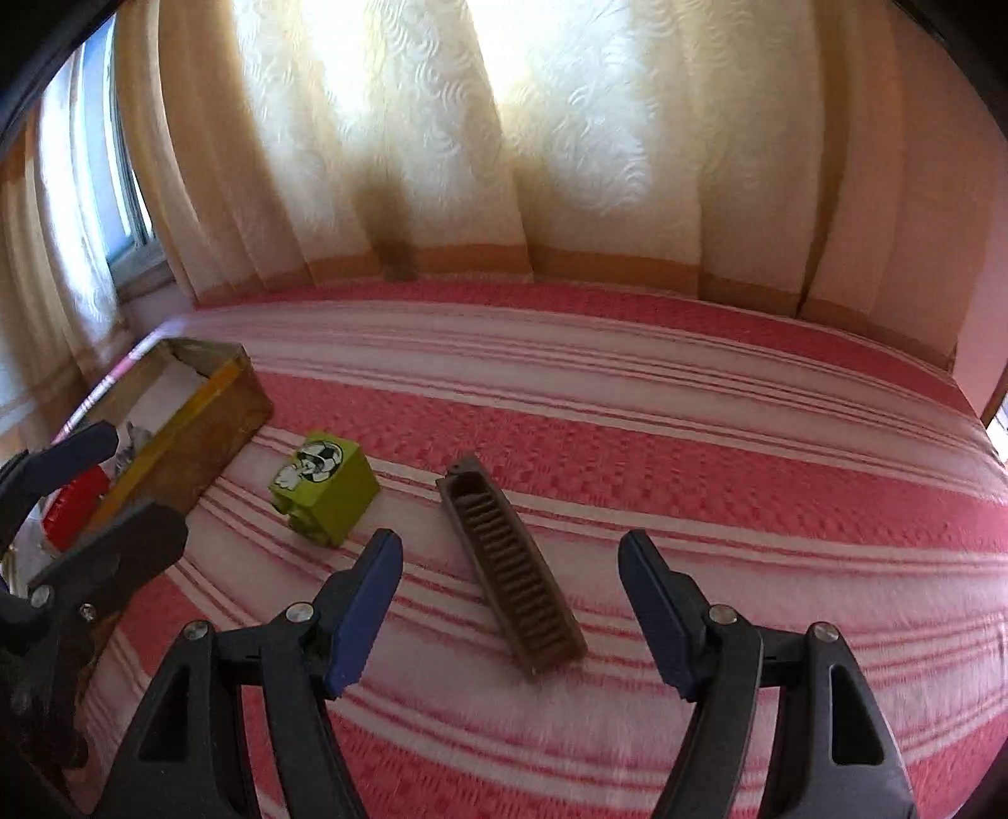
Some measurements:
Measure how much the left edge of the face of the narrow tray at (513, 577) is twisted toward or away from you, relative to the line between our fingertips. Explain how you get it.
Normal (right, down, forward): [-0.16, -0.72, -0.68]
Line between the fingertips: [1.00, 0.00, -0.01]
Result: Away from me by 9 degrees
